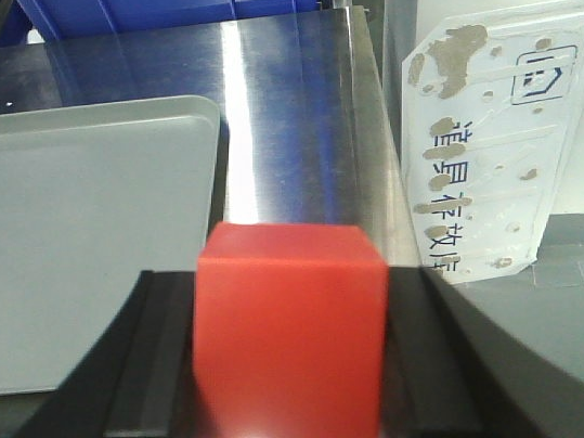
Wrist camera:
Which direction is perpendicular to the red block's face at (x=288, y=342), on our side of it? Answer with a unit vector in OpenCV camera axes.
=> [0.06, 0.22, -0.97]
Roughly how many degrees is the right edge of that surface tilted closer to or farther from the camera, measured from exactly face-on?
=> 4 deg farther
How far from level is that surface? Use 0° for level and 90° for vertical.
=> 53 deg
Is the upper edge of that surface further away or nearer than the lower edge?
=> nearer
